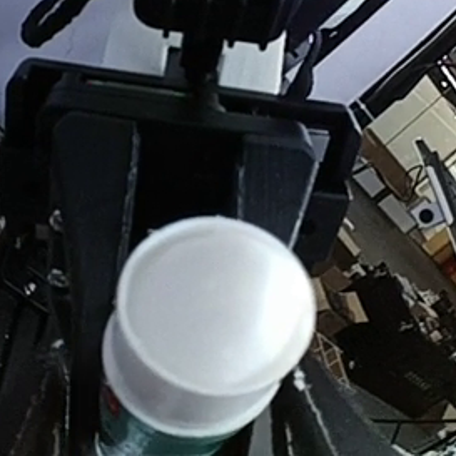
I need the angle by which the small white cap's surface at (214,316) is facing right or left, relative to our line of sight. 4 deg right
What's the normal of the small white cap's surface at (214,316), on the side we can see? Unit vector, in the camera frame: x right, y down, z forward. [0.10, -0.28, -0.96]
